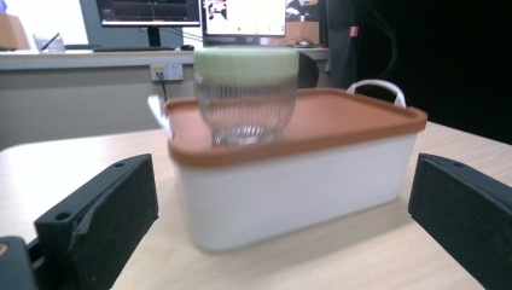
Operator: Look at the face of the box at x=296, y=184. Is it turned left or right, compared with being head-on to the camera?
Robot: right
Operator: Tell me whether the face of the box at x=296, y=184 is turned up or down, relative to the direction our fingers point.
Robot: down
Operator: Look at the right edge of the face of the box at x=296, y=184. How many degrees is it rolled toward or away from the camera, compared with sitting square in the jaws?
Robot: away by 22°
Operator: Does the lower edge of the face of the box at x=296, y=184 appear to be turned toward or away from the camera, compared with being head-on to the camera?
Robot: away
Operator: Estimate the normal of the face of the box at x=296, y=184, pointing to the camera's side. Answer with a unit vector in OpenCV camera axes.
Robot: (0.38, 0.43, -0.82)
